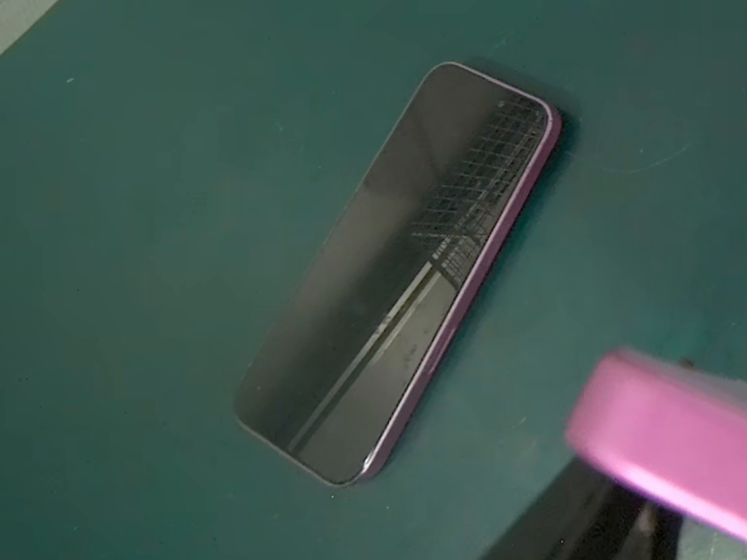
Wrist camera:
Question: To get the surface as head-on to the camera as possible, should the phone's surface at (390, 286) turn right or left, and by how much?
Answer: turn it right by 44 degrees

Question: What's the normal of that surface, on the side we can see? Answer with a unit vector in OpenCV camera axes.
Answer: [-0.70, -0.10, -0.71]

